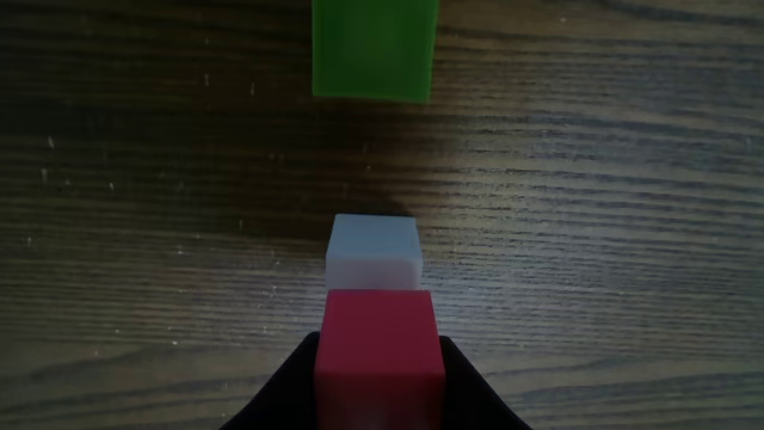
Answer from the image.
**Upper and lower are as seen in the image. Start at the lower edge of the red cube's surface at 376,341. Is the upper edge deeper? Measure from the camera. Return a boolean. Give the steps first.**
Normal (right, down, forward): (0.04, -0.89, -0.45)
Result: True

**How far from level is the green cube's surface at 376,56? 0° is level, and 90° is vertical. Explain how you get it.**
Normal (right, down, forward): (0.02, 0.49, -0.87)
Up: (0.02, 0.41, -0.91)
Result: 5°

